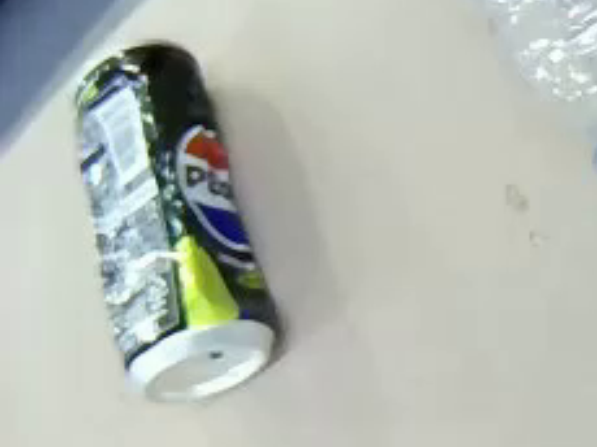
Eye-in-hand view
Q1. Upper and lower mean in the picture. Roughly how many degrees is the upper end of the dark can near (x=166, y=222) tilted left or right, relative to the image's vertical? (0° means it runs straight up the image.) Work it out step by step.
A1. Ends: upper (x=136, y=47); lower (x=210, y=394)
Result: Left by 12°.

